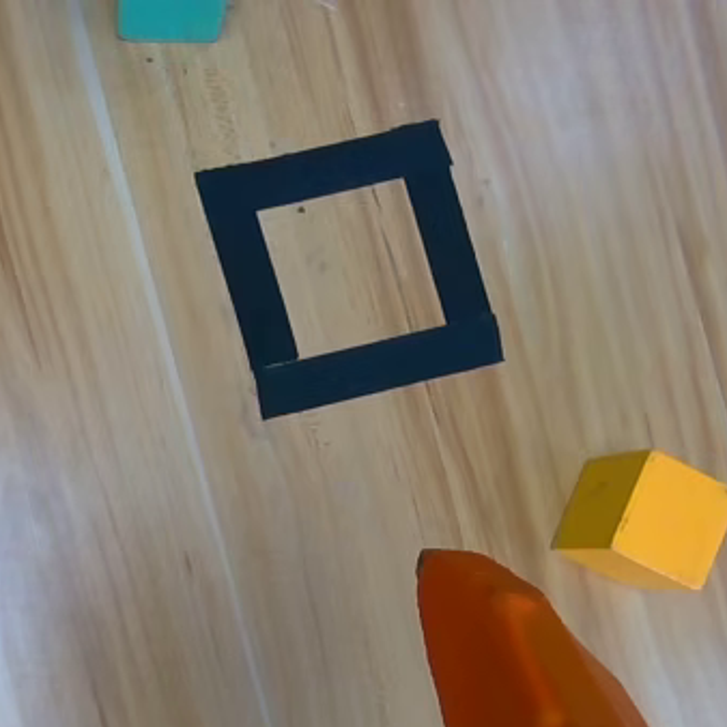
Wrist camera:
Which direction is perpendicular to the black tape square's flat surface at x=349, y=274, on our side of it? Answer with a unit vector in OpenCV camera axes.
(0.30, -0.23, -0.93)
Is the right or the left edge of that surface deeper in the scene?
right
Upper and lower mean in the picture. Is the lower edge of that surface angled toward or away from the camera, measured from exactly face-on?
toward
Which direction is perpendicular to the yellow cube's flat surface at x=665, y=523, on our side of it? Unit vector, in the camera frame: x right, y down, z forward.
(0.29, -0.22, -0.93)
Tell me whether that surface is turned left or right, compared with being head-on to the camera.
right
